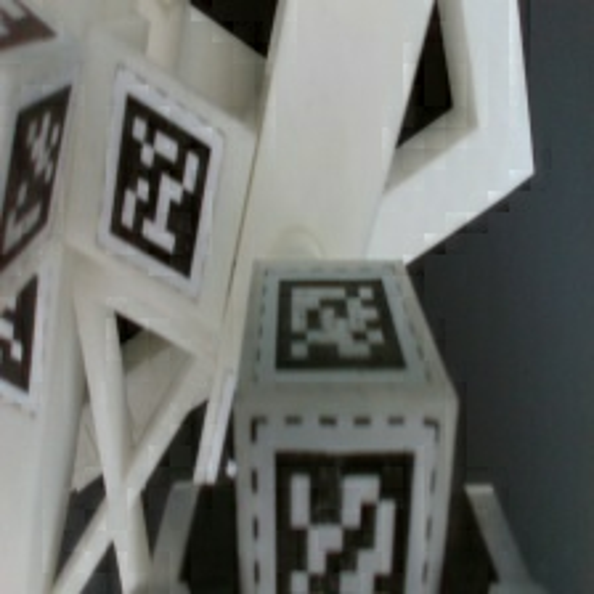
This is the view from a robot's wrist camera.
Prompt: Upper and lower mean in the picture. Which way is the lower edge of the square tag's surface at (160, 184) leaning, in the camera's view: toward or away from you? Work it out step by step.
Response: Normal (right, down, forward): x=0.03, y=0.38, z=-0.92
Result: away

